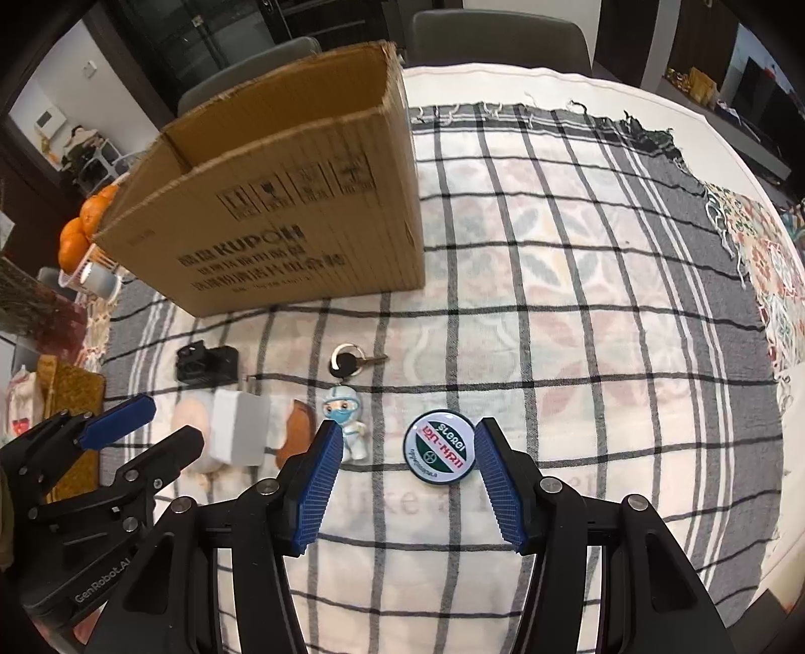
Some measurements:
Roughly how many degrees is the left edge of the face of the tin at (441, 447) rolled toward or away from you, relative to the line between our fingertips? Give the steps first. Normal (right, down, forward): (-0.15, -0.36, -0.92)
Line between the fingertips: (1.00, 0.00, -0.01)
Result: 8 deg away from me
